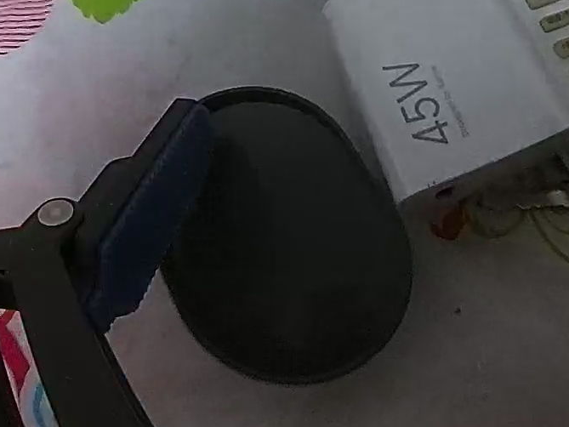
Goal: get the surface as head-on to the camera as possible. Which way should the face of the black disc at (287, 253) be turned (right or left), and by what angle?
turn it right by 12°
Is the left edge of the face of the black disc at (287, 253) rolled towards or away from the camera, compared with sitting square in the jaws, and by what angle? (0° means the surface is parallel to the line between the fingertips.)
away by 1°
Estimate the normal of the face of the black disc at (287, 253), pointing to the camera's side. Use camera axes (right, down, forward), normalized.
x=-0.20, y=-0.19, z=-0.96
